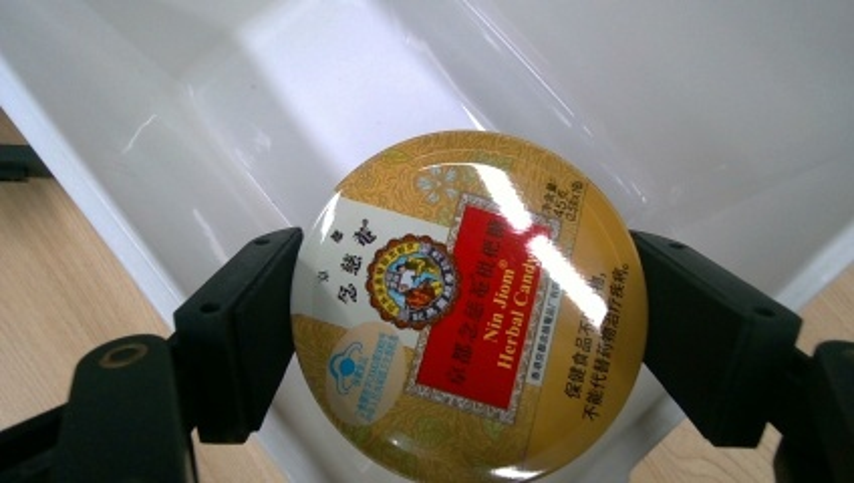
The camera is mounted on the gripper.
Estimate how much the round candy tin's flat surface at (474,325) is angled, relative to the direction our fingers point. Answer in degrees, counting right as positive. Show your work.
Normal (right, down, forward): x=-0.01, y=-0.12, z=-0.99
Fingers: x=-0.01, y=-0.31, z=0.95
Result: -1

